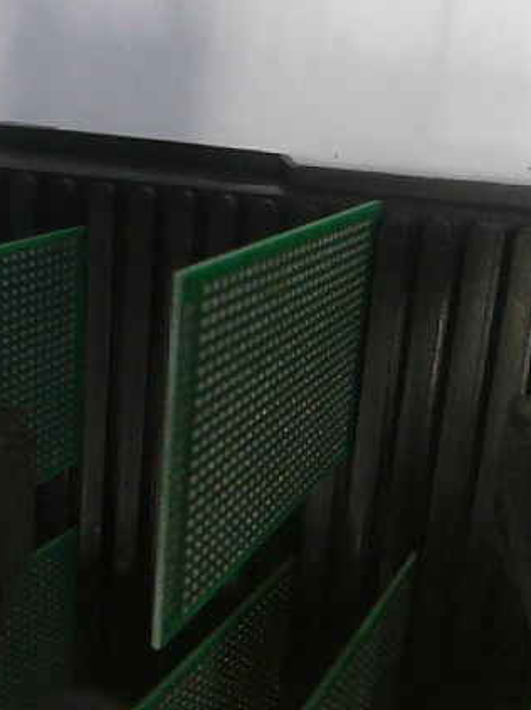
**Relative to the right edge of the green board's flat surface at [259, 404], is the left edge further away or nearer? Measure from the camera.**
Nearer

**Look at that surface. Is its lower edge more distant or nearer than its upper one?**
More distant

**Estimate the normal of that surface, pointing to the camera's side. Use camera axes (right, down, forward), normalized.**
[0.89, 0.22, -0.41]

